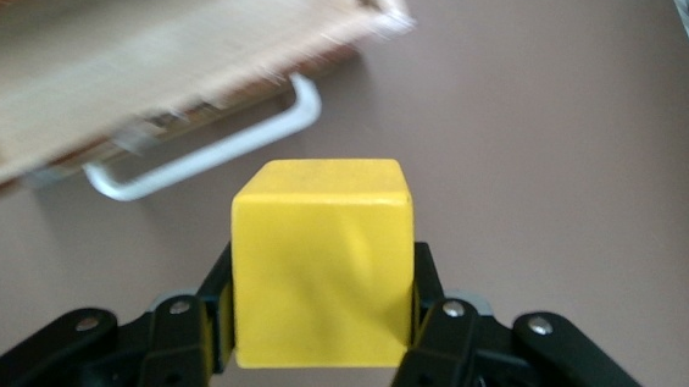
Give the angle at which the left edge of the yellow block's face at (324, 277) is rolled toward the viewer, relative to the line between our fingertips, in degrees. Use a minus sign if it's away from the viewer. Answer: 3
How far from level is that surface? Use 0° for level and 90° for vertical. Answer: 1°
